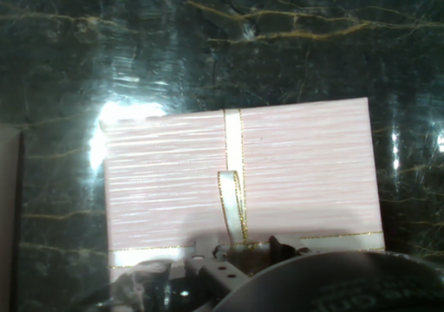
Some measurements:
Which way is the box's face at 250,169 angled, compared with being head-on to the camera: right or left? right
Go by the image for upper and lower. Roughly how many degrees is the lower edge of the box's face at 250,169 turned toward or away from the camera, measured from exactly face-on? 4° toward the camera
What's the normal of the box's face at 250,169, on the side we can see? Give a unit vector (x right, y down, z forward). (0.09, -0.10, -0.99)
